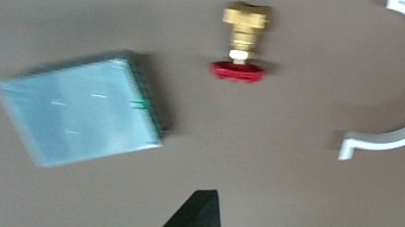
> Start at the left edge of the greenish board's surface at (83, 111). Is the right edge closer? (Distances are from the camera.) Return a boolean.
True
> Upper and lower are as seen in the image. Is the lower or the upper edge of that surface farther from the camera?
Lower
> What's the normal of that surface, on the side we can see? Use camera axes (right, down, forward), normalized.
[-0.32, 0.45, -0.83]
